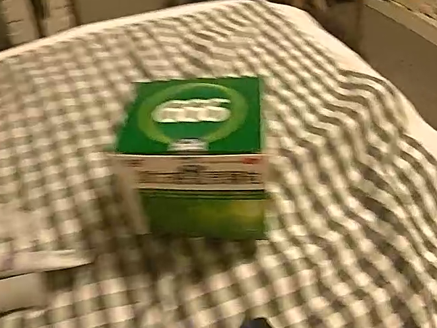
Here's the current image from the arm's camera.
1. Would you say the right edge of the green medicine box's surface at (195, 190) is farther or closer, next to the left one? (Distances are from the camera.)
Closer
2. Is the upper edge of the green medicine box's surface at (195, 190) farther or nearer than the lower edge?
Nearer
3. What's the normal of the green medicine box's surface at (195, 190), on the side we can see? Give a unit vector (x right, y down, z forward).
[-0.09, 0.70, -0.71]
